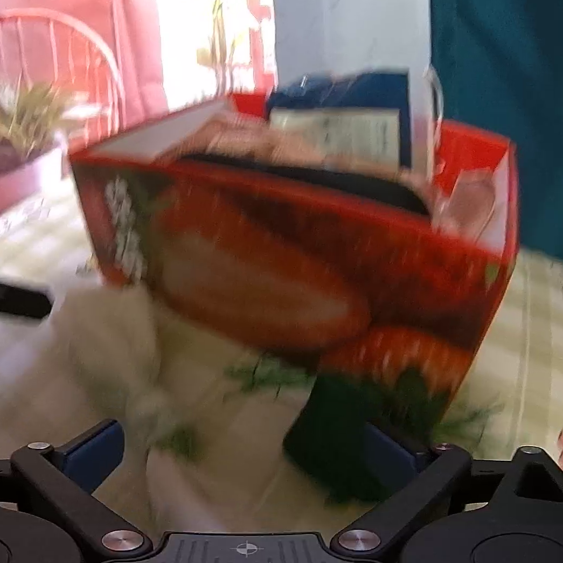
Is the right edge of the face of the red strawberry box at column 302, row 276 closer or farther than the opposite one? closer
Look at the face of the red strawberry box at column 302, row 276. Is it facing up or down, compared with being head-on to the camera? down
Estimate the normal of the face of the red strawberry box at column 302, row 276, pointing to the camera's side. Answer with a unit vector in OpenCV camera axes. [-0.50, 0.52, -0.69]
